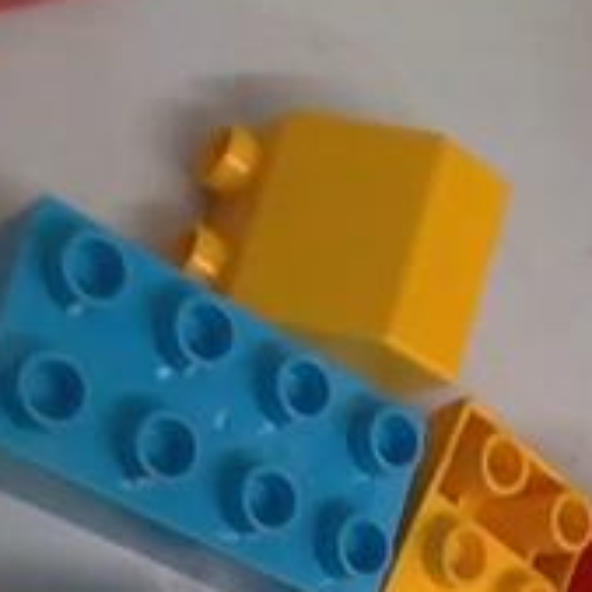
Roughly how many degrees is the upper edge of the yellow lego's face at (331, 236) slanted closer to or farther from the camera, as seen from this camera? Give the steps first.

Normal (right, down, forward): (-0.20, -0.46, -0.86)
Result: 30° farther

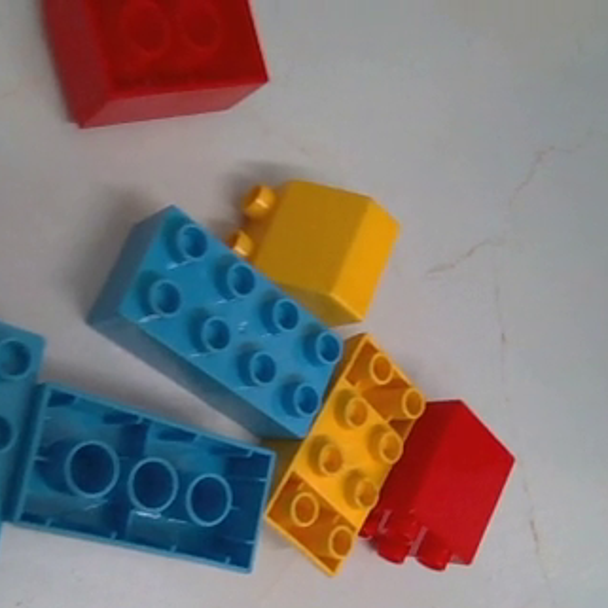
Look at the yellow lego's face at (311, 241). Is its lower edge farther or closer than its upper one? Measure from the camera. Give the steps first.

Normal (right, down, forward): (-0.07, -0.49, -0.87)
Result: closer

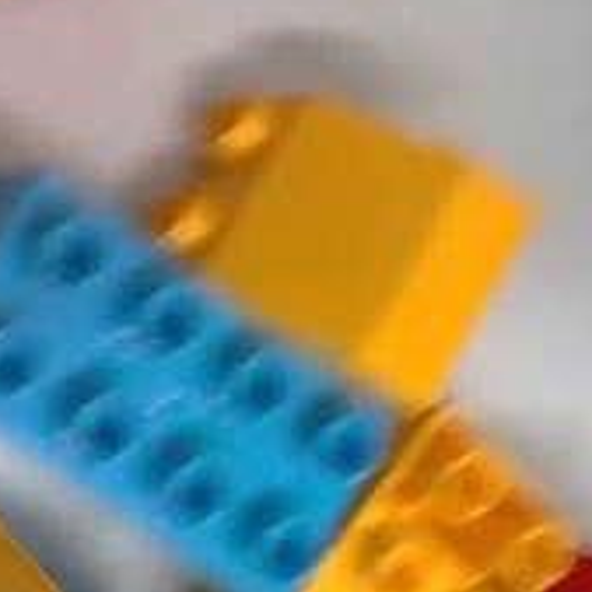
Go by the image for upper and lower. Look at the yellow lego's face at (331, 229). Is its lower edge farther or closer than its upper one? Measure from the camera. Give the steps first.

Normal (right, down, forward): (-0.13, -0.31, -0.94)
Result: closer

